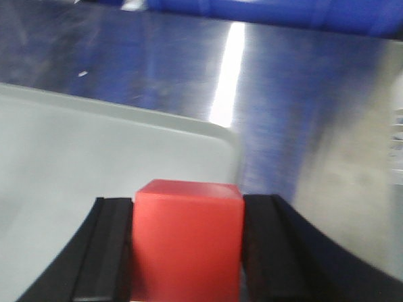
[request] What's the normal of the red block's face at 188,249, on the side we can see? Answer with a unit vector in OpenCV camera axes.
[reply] (0.03, 0.03, -1.00)
